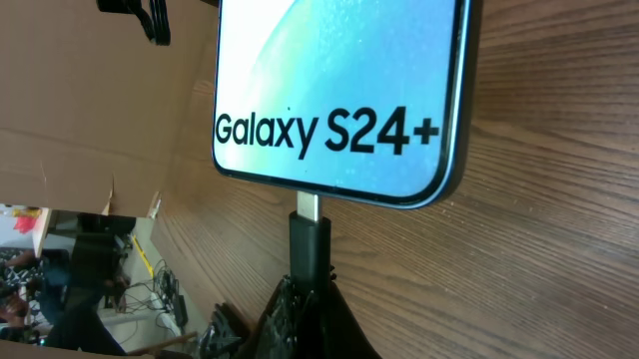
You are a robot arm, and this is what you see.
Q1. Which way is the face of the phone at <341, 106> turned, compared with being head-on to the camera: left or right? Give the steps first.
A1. Normal (right, down, forward): [-0.62, -0.02, -0.78]
Result: Left.

